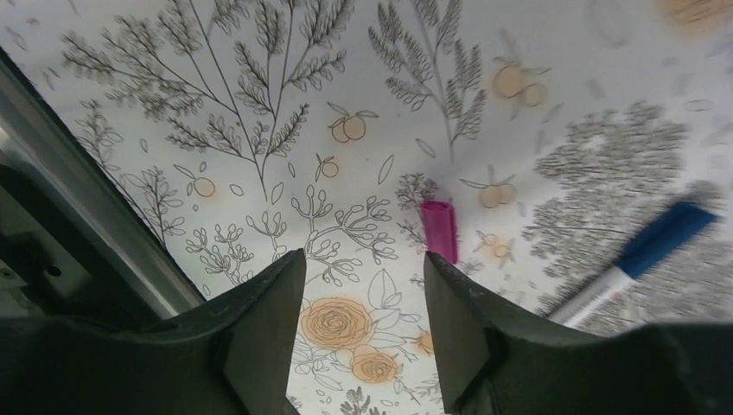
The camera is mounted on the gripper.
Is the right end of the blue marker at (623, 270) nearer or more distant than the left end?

Nearer.

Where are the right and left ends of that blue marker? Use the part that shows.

(700, 205) and (556, 327)

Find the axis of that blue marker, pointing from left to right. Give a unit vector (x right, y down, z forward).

[0.51, -0.75, -0.43]

